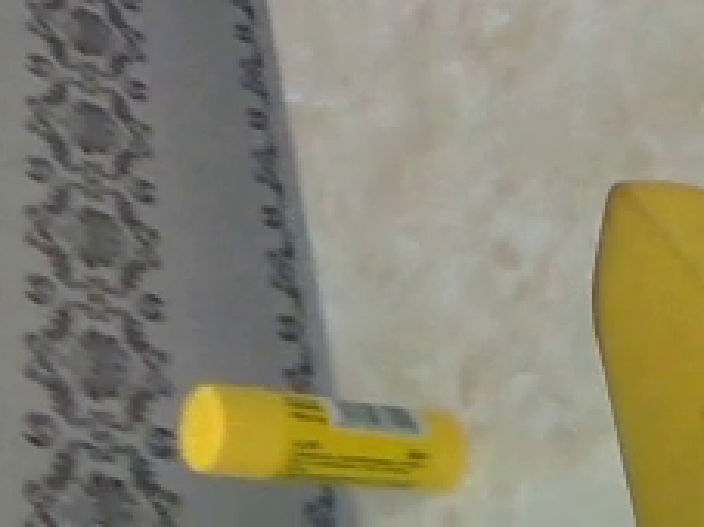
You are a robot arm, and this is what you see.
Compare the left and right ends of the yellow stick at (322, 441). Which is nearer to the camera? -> left
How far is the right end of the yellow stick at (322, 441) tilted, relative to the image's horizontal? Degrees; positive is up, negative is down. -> -6
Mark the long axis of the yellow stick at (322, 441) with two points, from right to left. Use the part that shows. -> (466, 457) and (180, 425)
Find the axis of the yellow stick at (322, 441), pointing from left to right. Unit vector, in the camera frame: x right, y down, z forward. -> (0.79, 0.14, 0.60)
